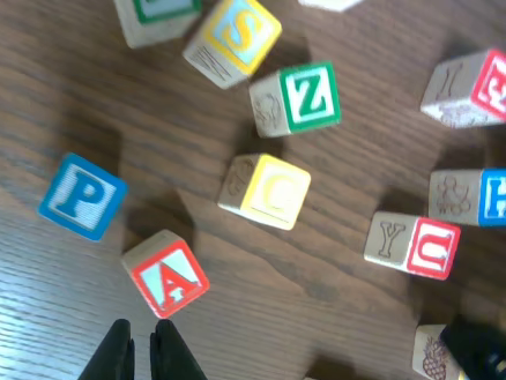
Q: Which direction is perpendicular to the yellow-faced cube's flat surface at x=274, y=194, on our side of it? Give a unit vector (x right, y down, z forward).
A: [0.45, 0.06, -0.89]
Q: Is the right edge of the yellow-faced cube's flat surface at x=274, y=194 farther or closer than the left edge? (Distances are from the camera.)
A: farther
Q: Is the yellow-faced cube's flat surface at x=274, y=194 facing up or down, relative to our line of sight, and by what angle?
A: down by 5°
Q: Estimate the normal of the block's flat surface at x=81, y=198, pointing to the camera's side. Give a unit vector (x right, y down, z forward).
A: [0.48, 0.05, -0.88]
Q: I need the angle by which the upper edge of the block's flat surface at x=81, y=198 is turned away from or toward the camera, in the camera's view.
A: toward by 4°
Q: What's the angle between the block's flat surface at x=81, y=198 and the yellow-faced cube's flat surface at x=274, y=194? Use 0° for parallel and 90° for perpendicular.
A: 2°
